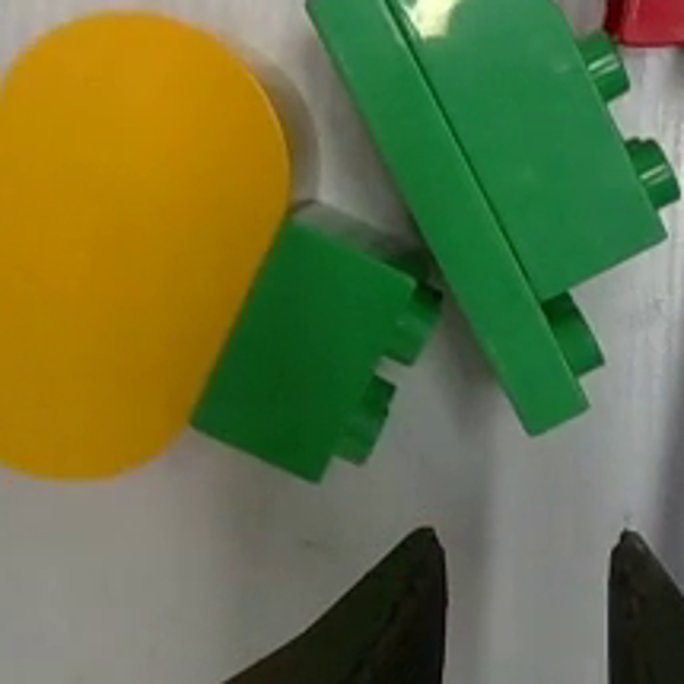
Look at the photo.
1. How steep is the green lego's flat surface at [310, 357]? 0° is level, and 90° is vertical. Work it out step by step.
Normal (right, down, forward): x=-0.08, y=0.19, z=-0.98
Up: x=-0.12, y=0.18, z=-0.98
Result: 2 degrees
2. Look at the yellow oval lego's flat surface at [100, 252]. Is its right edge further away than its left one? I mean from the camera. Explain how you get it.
Normal (right, down, forward): x=-0.10, y=0.16, z=-0.98
Result: nope
